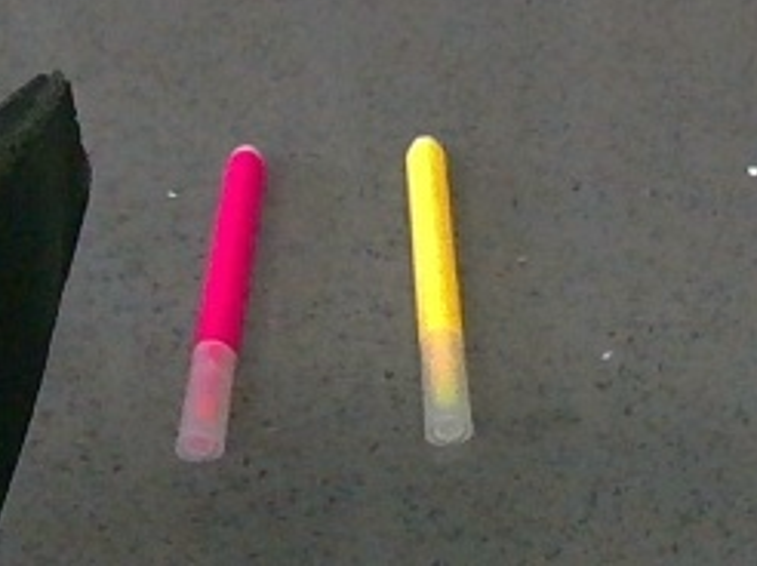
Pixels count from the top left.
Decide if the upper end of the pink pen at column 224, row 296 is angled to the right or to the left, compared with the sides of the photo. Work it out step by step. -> Ends: upper column 247, row 145; lower column 198, row 461
Result: Right
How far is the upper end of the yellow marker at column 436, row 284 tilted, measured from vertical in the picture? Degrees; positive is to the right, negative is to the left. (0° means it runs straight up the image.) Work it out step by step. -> Ends: upper column 423, row 136; lower column 450, row 443
Result: -5
